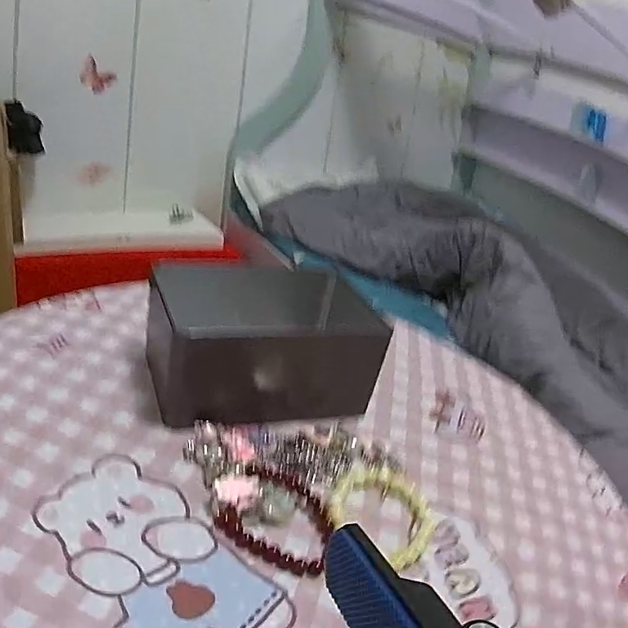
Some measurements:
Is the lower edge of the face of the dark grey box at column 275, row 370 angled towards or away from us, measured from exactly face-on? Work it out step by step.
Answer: Normal (right, down, forward): [0.40, 0.47, -0.78]
Result: Away from us.
